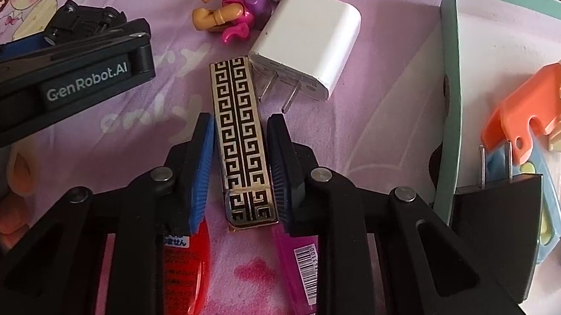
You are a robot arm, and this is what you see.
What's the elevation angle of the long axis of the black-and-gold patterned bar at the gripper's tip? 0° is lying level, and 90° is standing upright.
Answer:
0 degrees
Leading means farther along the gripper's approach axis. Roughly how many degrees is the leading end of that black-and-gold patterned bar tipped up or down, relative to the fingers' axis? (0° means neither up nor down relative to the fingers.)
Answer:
39 degrees up
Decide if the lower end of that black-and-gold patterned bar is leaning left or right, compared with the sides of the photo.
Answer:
right
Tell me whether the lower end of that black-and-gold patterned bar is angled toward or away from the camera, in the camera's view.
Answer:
toward the camera
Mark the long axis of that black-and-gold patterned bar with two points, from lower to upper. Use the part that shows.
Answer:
column 254, row 227 and column 228, row 59
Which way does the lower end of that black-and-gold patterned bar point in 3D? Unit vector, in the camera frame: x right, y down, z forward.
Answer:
[0.20, 0.96, -0.21]
